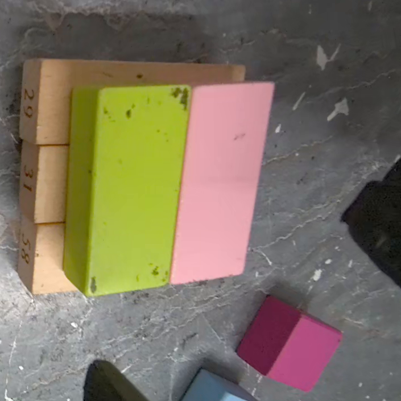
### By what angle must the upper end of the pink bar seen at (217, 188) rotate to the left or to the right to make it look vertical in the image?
Turn it 10 degrees left

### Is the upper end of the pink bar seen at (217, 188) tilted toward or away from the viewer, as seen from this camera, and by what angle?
14 degrees toward

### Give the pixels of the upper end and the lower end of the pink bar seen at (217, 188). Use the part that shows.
(236, 81) and (198, 291)

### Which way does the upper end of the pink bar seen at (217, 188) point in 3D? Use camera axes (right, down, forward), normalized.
[0.16, -0.95, -0.26]

